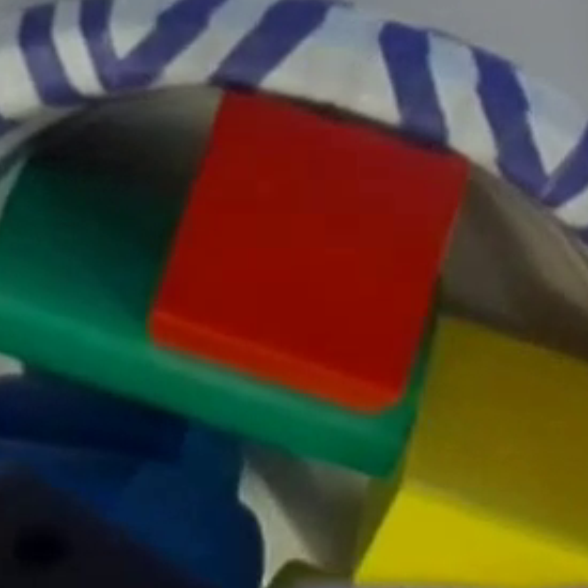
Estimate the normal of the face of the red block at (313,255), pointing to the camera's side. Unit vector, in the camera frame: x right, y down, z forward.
(0.03, 0.06, -1.00)
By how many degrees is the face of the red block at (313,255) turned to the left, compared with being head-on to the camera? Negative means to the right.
-2
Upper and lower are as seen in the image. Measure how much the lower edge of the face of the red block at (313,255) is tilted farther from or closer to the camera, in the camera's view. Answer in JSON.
{"direction": "farther", "degrees": 2}
